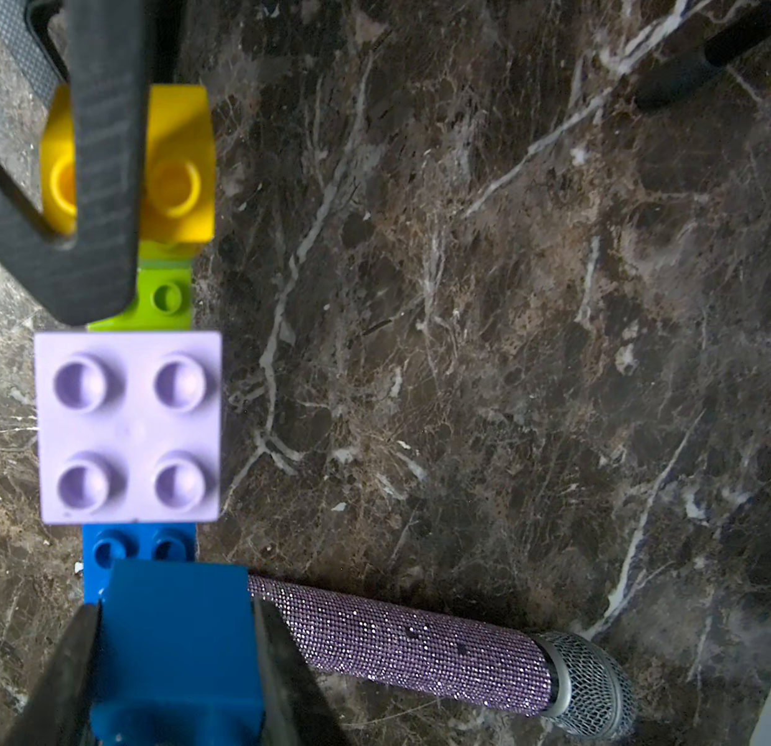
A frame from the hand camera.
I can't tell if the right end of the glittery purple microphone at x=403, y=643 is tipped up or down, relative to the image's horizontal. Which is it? Down.
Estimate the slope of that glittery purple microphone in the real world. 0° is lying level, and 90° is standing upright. 6 degrees.
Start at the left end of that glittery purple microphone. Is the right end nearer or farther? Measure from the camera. Farther.
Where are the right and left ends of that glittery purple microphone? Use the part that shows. x=634, y=707 and x=246, y=599
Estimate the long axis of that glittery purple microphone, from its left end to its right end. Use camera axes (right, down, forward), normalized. (0.87, 0.25, 0.43)
